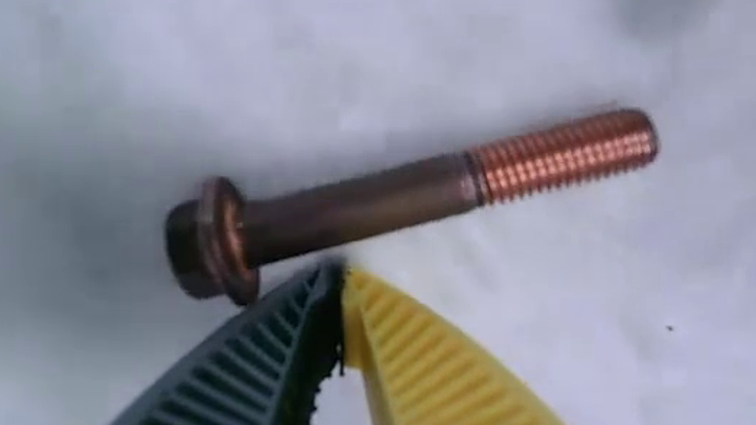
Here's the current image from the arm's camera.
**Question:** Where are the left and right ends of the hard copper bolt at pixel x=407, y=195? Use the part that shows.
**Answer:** x=168, y=258 and x=656, y=131

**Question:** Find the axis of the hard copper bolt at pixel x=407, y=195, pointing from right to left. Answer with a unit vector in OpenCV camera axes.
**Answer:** (-0.96, 0.25, 0.12)

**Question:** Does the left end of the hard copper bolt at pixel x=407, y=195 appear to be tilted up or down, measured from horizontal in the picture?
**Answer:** Down.

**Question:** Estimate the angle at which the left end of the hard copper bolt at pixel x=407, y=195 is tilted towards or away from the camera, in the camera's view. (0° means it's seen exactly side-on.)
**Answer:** Away by 5°.

